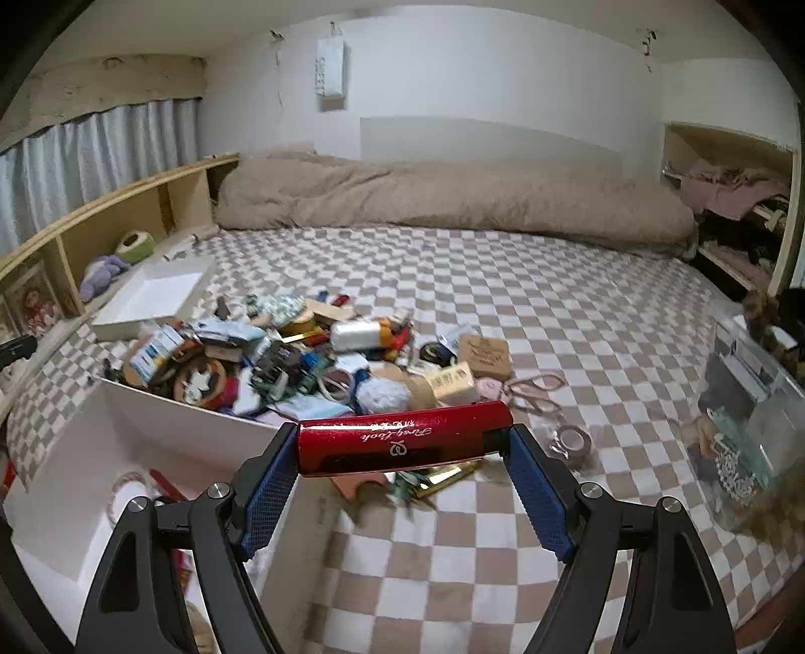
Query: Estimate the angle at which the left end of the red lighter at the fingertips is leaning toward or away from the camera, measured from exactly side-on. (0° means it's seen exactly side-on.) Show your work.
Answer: Ends: left (296, 450); right (513, 424)
Axis, right to left (right, down, forward): (-0.99, 0.09, -0.10)
Result: Toward the camera by 5 deg.
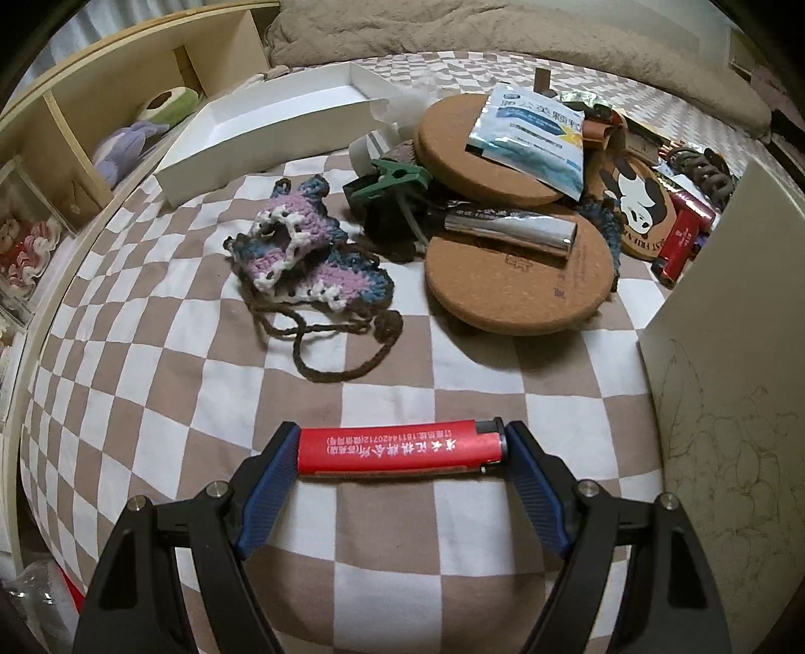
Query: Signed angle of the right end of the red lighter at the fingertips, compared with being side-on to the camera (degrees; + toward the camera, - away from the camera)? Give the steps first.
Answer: Ends: right (505, 446); left (297, 448)
Axis, left to right (right, down, forward): (1.00, -0.04, -0.05)
Result: 4
